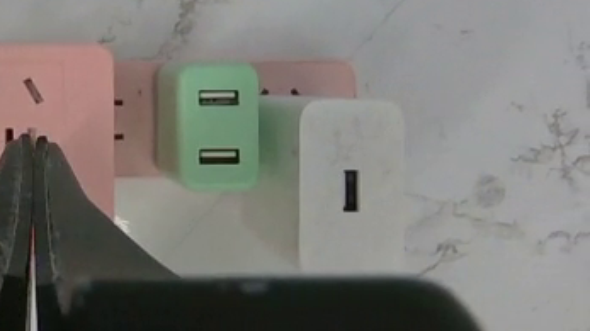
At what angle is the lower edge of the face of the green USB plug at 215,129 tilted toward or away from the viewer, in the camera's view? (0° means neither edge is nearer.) 3° away
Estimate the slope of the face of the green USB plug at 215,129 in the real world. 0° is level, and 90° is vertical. 2°
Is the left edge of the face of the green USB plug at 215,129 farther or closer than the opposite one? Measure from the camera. closer
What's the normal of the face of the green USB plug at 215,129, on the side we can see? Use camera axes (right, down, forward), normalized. [0.32, 0.09, -0.94]
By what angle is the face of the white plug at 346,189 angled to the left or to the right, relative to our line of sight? 25° right
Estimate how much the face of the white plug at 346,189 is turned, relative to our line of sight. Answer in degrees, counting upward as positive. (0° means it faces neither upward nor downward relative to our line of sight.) -9
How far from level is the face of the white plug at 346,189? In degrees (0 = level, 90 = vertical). 0°
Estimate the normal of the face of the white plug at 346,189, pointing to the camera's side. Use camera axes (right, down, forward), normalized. [0.35, 0.11, -0.93]
